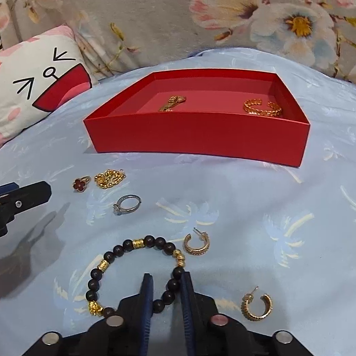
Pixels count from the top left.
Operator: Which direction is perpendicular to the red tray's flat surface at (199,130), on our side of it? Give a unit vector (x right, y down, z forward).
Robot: (-0.27, 0.65, -0.71)
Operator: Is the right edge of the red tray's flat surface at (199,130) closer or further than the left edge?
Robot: closer
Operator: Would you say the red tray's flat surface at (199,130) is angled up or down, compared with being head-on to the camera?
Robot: down
